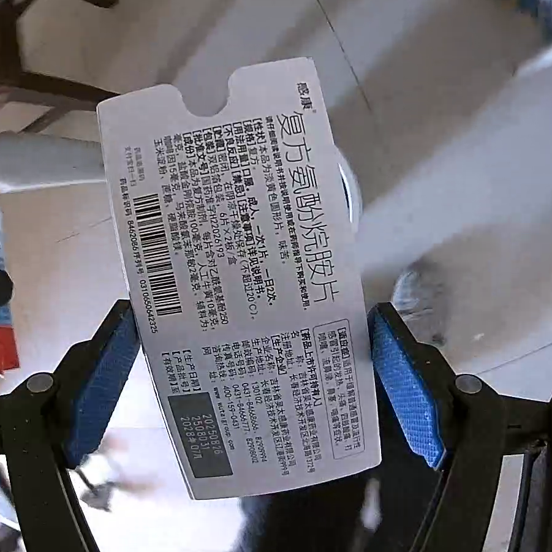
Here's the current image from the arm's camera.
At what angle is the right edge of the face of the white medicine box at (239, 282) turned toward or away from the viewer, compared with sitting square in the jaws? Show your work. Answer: Normal (right, down, forward): x=0.10, y=0.10, z=-0.99
Line between the fingertips: x=1.00, y=0.00, z=0.07
Result: 2° away from the viewer
